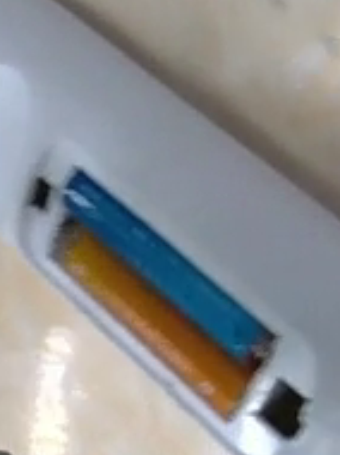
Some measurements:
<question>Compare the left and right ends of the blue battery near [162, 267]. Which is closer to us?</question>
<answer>The right end</answer>
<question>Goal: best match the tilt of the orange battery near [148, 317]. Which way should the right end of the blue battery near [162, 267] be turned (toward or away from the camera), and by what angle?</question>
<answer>Turn it toward the camera by 1°</answer>
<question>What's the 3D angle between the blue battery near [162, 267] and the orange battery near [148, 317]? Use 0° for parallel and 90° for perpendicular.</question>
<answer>1°</answer>
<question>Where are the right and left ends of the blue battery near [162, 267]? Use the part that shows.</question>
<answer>[261, 354] and [64, 183]</answer>
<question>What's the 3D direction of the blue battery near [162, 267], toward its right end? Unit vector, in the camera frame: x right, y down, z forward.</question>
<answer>x=0.70, y=0.60, z=-0.38</answer>
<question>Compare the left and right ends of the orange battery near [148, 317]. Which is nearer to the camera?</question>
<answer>The right end</answer>
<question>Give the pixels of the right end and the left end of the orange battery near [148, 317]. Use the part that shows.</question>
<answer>[243, 402] and [55, 234]</answer>
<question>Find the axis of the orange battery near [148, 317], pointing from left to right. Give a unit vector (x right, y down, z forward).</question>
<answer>x=0.70, y=0.59, z=-0.40</answer>
